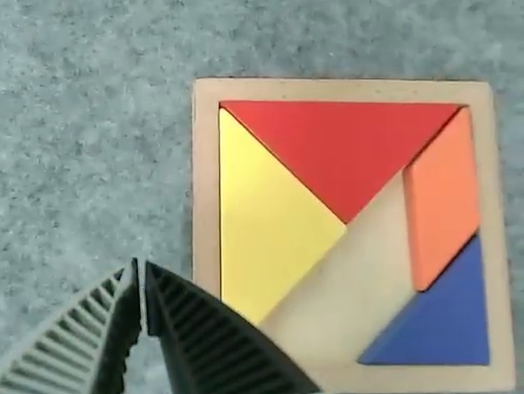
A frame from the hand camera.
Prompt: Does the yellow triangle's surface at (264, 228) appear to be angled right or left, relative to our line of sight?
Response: Right

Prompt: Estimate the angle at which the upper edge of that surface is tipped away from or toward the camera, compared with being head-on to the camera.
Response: Away by 6°

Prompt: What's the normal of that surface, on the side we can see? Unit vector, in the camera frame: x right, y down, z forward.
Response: (0.17, -0.17, -0.97)

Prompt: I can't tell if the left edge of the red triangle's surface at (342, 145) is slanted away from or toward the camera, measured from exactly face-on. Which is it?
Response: Toward

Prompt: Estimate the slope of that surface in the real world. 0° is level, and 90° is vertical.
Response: 1°

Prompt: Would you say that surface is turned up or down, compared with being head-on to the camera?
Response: Up

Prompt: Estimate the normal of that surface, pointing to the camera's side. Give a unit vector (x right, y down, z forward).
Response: (0.19, -0.18, -0.97)

